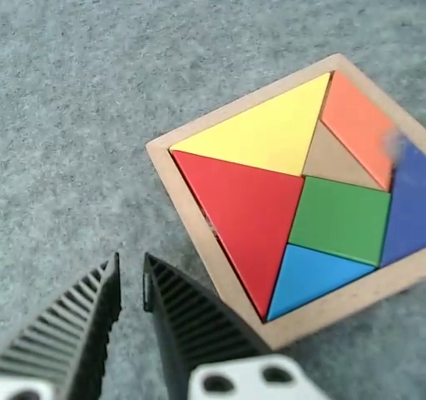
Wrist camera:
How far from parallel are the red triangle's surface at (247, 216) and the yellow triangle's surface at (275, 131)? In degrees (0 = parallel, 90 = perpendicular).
2 degrees.

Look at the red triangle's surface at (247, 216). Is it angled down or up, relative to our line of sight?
Up.

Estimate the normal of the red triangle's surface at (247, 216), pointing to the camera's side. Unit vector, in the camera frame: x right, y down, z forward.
x=-0.06, y=-0.40, z=-0.92

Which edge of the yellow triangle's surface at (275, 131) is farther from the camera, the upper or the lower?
Upper.

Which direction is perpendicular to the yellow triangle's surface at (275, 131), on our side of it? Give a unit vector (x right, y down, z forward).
x=-0.06, y=-0.43, z=-0.90

